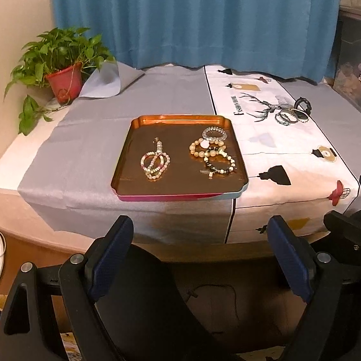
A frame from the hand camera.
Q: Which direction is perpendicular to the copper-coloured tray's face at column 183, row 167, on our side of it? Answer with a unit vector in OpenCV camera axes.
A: x=-0.06, y=-0.64, z=-0.76
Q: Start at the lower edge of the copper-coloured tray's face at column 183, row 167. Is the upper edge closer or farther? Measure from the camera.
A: farther
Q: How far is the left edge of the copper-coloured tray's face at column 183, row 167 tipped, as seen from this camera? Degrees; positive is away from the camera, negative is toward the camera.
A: 4
